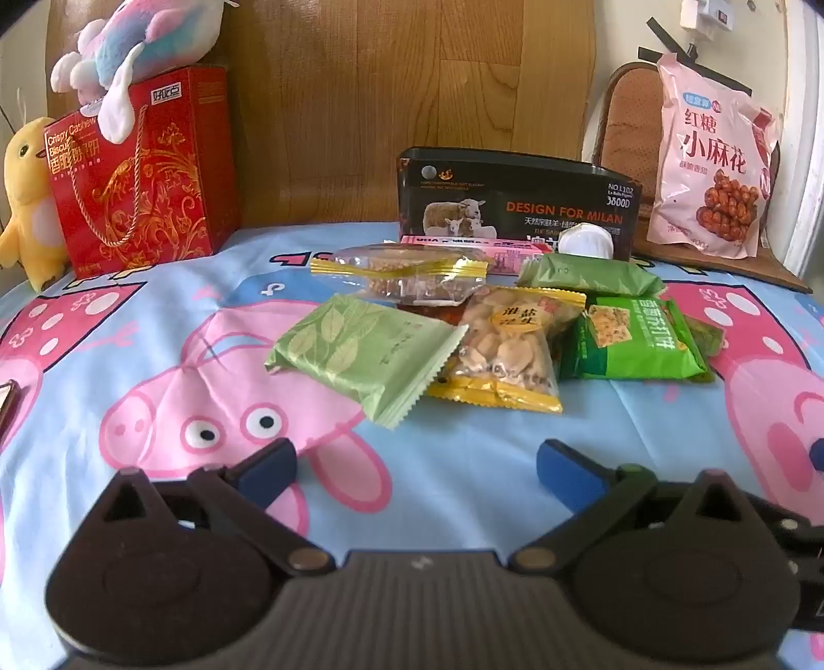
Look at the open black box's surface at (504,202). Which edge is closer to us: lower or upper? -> Upper
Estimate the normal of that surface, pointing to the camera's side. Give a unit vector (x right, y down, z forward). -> x=-0.11, y=0.50, z=-0.86
